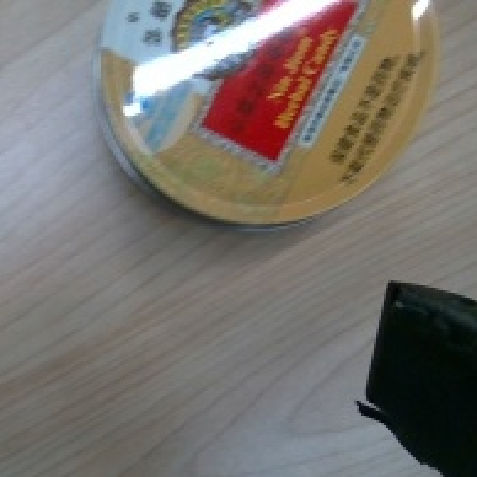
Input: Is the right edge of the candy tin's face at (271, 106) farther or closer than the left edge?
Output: farther
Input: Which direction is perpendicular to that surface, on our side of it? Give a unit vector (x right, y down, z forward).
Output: (0.22, -0.03, -0.97)
